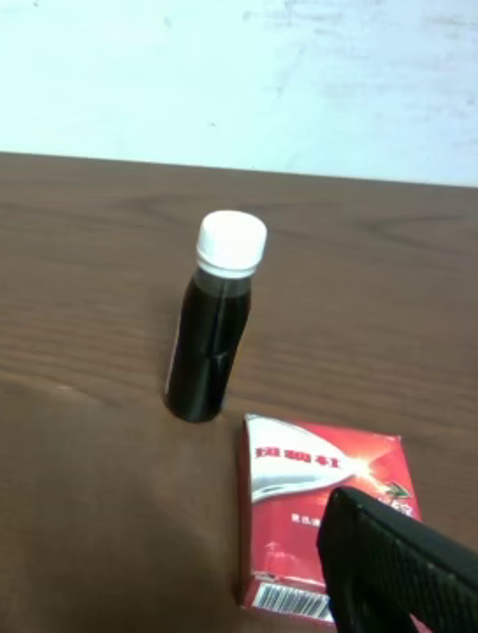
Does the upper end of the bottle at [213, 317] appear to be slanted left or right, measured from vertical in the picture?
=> Right.
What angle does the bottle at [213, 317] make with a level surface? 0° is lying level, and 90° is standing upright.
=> 89 deg.
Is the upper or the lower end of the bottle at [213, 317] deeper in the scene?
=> Lower.
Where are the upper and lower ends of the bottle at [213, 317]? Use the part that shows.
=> [238, 212] and [188, 420]
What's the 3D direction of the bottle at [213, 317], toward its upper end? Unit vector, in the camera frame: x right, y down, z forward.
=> (0.21, -0.79, -0.57)
